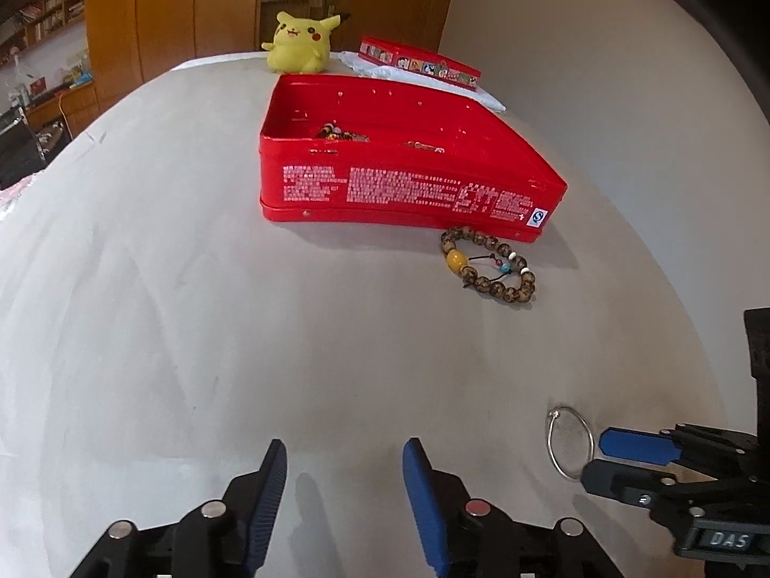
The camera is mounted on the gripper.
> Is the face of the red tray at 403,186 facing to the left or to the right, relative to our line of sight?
To the right
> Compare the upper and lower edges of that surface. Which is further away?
The lower edge
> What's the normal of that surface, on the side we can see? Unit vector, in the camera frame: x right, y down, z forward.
[0.17, 0.75, -0.64]
